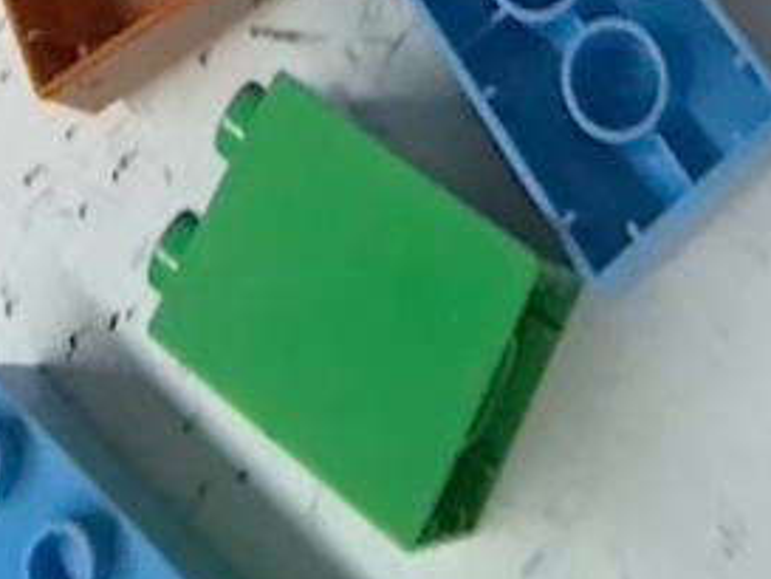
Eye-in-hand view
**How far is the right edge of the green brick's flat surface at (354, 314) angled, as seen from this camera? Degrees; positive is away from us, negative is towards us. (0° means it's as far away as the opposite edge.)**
-16

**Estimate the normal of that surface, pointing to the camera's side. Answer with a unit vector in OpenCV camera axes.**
[-0.25, -0.04, -0.97]

